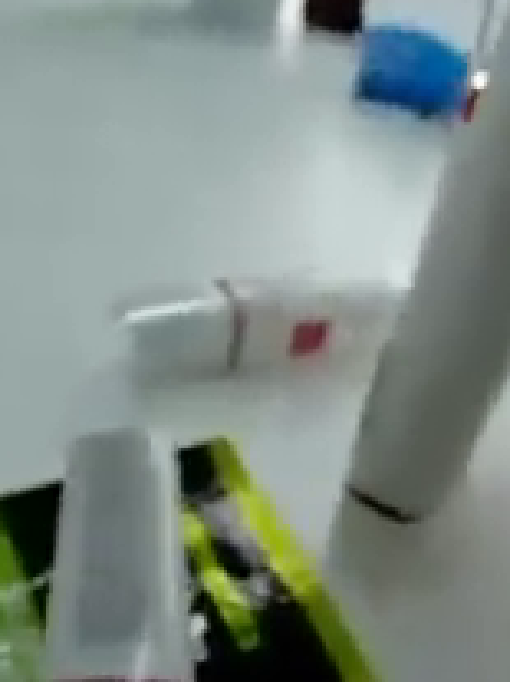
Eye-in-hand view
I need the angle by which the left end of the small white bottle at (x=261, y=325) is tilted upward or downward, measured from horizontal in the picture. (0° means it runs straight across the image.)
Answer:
7 deg down
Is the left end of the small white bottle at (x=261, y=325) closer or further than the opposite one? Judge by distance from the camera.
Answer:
closer
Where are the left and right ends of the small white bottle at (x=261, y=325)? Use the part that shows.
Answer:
(x=123, y=343) and (x=398, y=311)
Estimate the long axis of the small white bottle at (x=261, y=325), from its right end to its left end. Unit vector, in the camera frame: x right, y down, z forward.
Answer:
x=-0.93, y=0.12, z=-0.35
